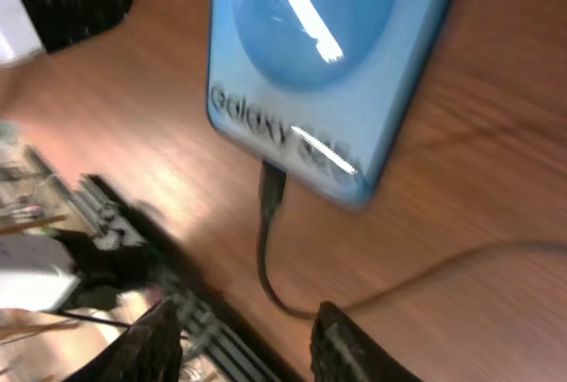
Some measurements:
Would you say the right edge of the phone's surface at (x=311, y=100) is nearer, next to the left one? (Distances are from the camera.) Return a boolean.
true

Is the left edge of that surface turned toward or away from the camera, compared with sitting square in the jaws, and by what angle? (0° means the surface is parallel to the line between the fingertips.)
44° away

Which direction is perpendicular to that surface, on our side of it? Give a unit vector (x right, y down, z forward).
(-0.63, 0.29, -0.72)

